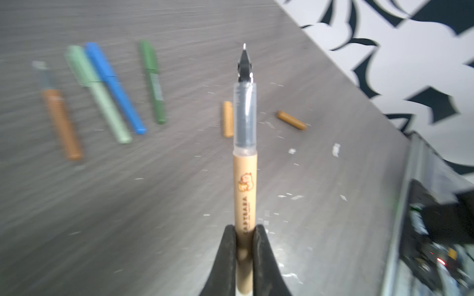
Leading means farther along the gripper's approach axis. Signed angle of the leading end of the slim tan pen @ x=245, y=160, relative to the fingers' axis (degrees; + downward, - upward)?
-75

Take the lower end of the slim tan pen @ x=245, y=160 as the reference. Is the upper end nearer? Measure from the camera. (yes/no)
Yes

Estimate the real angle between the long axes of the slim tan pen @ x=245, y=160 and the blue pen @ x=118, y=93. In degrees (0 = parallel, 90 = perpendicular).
42 deg

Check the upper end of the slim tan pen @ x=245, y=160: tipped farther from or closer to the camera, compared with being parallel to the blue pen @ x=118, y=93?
Closer

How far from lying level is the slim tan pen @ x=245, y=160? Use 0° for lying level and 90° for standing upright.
38 deg

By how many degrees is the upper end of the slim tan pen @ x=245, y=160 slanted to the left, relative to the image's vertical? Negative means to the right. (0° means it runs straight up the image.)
0

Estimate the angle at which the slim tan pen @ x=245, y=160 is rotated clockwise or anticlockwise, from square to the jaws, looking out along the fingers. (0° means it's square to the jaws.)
0 deg

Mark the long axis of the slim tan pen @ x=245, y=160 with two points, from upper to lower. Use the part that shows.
x=245, y=44 and x=245, y=294

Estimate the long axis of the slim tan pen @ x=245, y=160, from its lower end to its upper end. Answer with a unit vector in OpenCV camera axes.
x=-0.01, y=-0.97, z=-0.24

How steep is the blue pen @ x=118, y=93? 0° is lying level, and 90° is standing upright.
1 deg

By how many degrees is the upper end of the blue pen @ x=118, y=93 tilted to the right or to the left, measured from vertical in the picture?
31 deg left

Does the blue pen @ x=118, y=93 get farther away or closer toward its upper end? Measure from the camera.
Farther away

